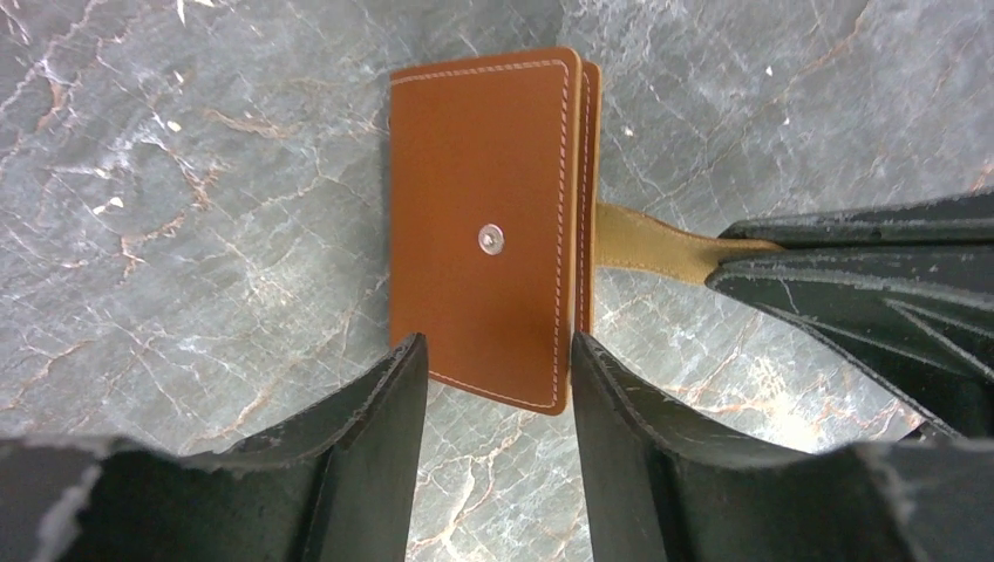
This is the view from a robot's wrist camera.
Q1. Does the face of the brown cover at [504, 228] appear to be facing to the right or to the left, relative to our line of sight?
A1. Left.

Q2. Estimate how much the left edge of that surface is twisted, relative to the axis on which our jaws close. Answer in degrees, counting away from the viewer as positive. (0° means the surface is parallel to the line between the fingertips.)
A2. 35

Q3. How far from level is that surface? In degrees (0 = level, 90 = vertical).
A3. 49 deg.

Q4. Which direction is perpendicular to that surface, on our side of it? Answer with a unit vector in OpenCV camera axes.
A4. x=-0.58, y=0.13, z=-0.80

